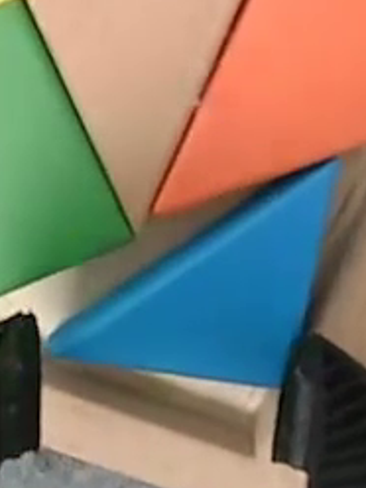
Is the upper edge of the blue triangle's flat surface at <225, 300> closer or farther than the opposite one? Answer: Closer
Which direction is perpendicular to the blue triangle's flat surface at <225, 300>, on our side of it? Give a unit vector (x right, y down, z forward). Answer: [-0.02, 0.38, -0.92]
